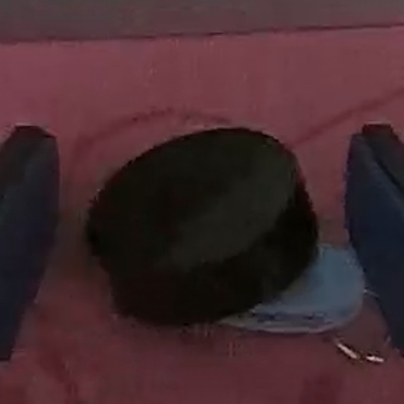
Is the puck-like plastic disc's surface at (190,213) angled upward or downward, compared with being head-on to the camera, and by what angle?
up by 34 deg
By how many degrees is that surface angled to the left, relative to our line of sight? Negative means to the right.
16
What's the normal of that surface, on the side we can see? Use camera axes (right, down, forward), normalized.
x=-0.23, y=-0.56, z=-0.80
